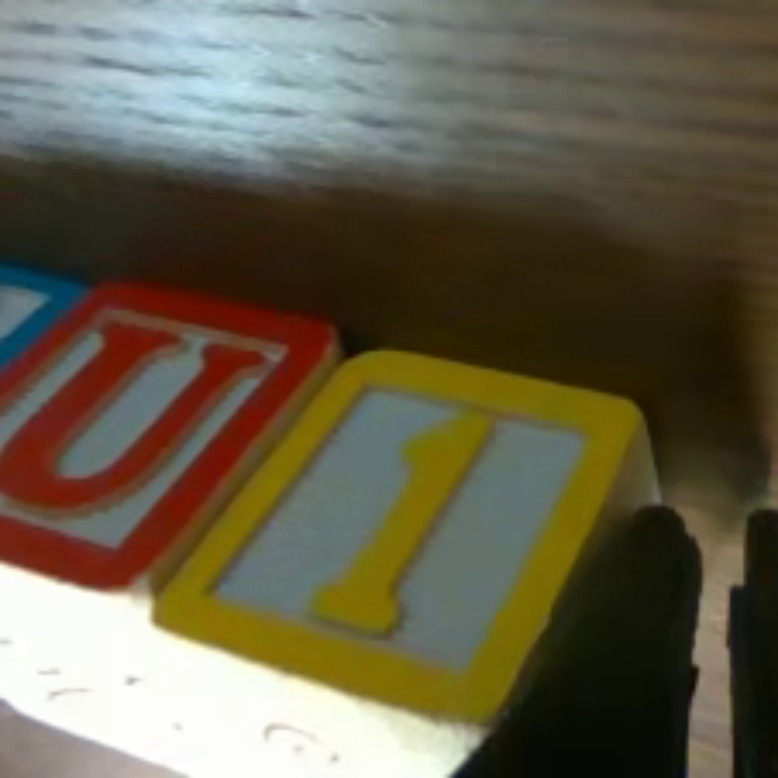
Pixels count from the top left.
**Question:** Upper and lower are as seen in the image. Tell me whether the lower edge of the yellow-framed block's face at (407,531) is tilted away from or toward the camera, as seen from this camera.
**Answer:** toward

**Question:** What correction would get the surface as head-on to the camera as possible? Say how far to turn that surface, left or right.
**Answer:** turn it right by 18°

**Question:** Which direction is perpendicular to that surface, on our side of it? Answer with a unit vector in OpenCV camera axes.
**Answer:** [-0.26, -0.66, -0.71]

